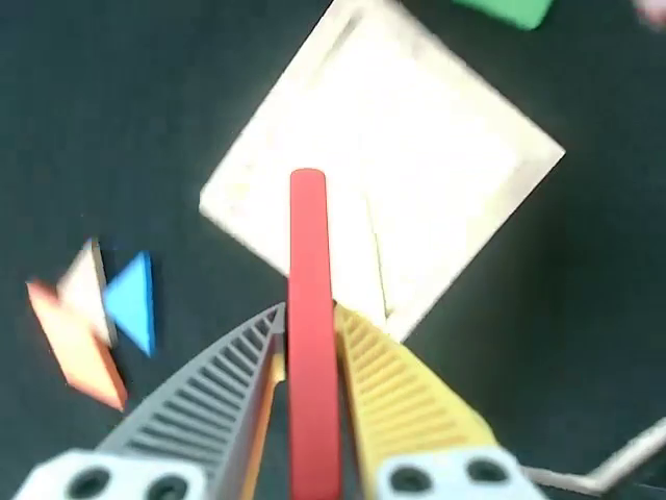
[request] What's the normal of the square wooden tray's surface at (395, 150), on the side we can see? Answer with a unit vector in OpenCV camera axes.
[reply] [-0.07, 0.25, -0.96]
